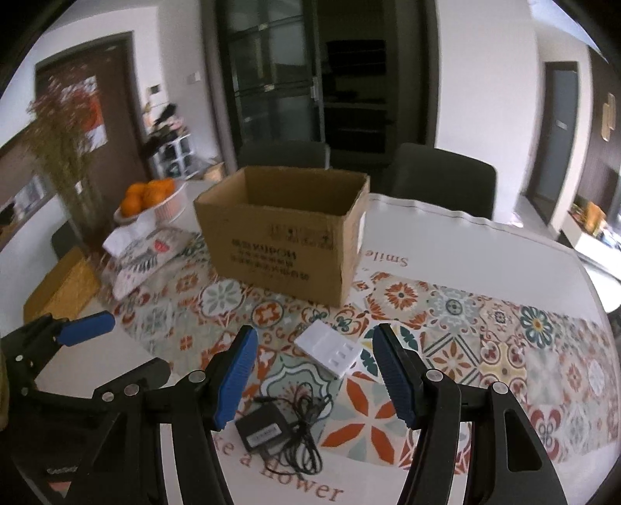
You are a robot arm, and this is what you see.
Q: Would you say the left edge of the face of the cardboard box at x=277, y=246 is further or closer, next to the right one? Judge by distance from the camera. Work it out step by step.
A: Normal (right, down, forward): [-0.37, 0.60, -0.71]
Result: Further
